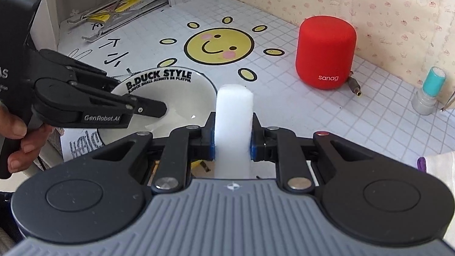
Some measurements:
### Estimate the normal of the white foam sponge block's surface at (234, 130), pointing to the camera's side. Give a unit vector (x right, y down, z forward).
[0.02, 0.10, -1.00]

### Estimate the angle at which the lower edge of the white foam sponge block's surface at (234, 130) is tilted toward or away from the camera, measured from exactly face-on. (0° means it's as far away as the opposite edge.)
away by 6 degrees

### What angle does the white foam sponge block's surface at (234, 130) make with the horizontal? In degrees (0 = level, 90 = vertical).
43 degrees

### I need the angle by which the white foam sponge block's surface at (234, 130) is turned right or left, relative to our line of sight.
right by 3 degrees

